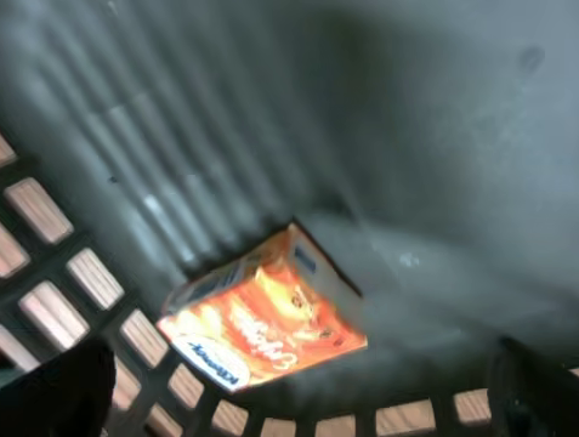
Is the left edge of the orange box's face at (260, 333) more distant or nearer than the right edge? More distant.
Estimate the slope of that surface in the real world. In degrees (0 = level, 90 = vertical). 3 degrees.
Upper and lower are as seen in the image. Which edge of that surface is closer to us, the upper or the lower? Upper.
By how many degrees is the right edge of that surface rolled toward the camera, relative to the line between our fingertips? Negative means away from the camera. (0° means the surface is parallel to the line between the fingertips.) 9
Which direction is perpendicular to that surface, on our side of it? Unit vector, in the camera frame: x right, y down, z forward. [-0.16, 0.43, -0.89]
